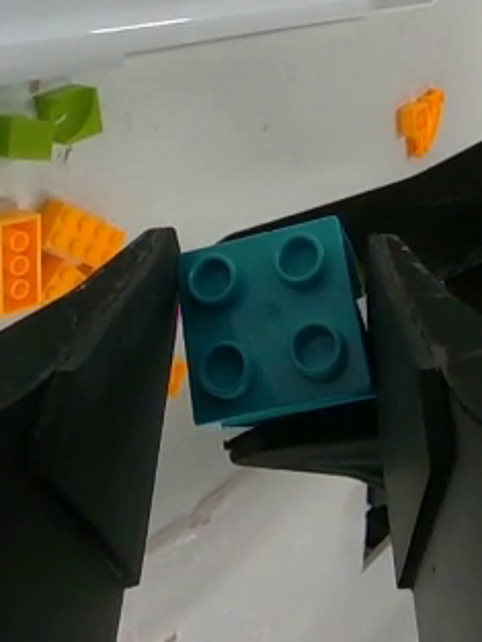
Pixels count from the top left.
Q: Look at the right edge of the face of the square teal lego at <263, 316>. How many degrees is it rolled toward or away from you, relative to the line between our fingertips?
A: 8° toward.
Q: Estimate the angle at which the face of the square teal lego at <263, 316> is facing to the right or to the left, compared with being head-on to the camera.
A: 12° left.
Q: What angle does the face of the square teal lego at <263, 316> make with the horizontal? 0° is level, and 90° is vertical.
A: 70°.
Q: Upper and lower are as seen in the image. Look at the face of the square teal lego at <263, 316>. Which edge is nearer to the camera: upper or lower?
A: Lower.
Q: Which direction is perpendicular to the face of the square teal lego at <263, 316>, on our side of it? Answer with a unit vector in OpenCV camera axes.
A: (-0.22, -0.18, -0.96)
